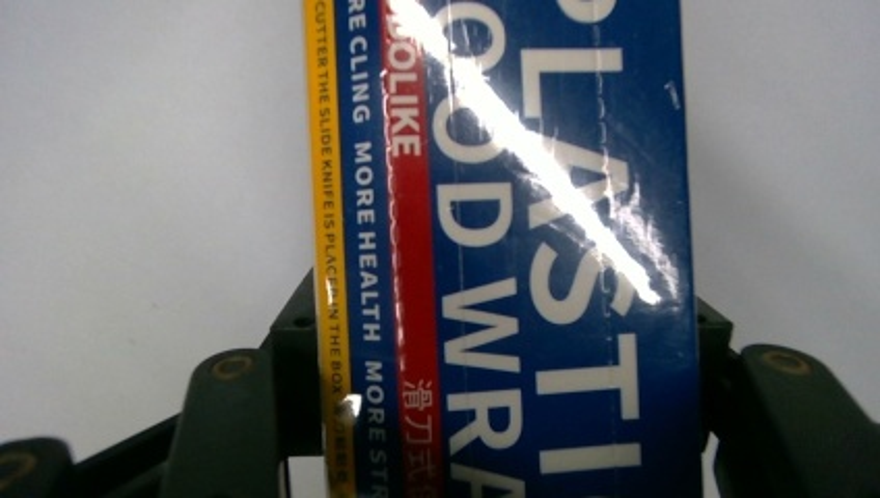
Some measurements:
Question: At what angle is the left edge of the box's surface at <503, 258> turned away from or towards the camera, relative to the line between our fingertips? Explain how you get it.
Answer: Normal (right, down, forward): (0.00, 0.02, -1.00)
Line between the fingertips: (1.00, 0.01, 0.01)
Result: 0 deg

